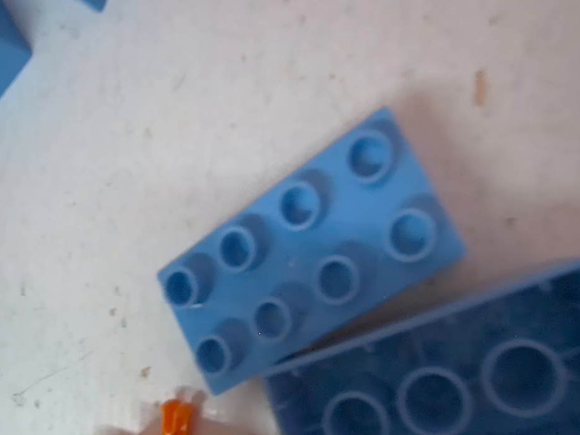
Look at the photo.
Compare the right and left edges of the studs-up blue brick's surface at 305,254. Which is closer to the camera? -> right
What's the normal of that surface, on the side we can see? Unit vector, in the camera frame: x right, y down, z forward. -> (-0.34, -0.10, -0.93)
